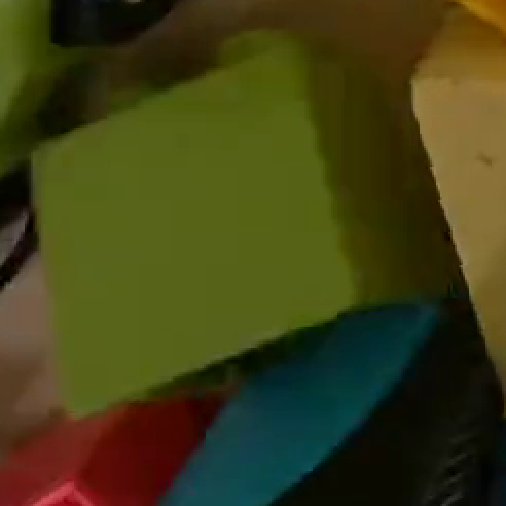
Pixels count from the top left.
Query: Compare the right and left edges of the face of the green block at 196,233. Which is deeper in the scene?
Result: the left edge
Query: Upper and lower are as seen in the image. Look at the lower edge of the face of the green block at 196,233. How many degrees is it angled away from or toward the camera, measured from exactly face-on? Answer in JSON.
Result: {"direction": "away", "degrees": 2}
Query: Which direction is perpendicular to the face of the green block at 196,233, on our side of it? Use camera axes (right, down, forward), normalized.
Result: (-0.48, 0.05, -0.88)
